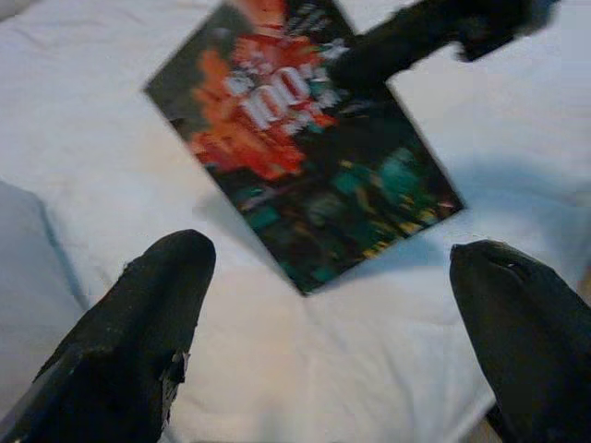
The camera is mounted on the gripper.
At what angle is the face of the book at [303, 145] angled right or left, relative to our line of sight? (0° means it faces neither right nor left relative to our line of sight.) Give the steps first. Normal (right, down, forward): [-0.24, 0.42, -0.88]
Result: Left by 13 degrees.
